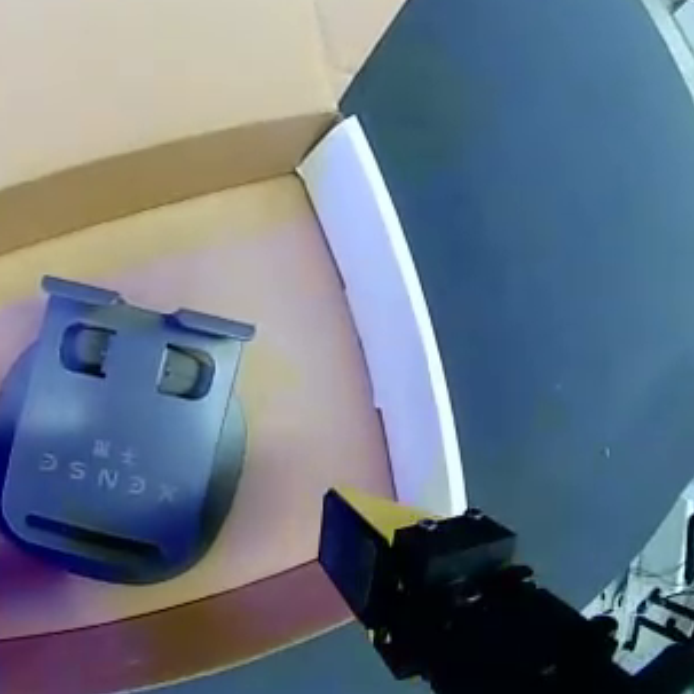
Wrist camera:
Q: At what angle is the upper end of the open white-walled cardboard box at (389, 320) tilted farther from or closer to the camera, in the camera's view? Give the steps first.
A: Ends: upper (322, 129); lower (429, 517)
Axis, lower to upper (right, down, forward): x=-0.27, y=-0.95, z=-0.12
Result: closer by 7 degrees
